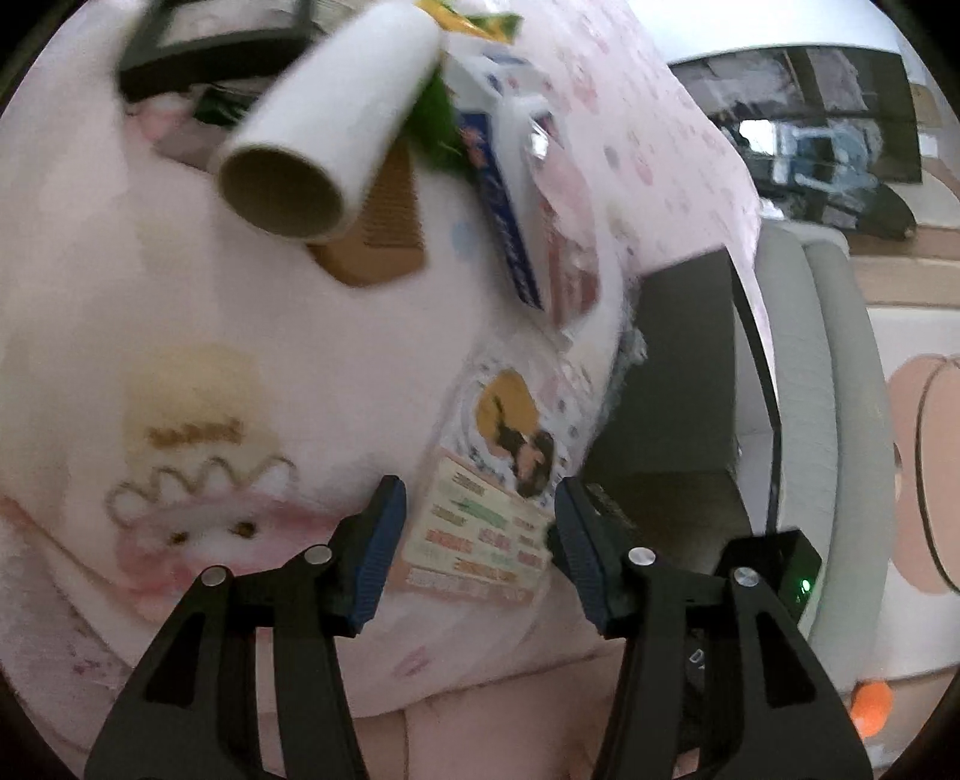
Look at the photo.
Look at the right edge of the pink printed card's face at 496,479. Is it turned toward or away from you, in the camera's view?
Away
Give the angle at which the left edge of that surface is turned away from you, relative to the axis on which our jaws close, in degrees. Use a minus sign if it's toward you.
-46
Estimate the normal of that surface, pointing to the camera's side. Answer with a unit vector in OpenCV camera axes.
[0.73, -0.01, -0.68]
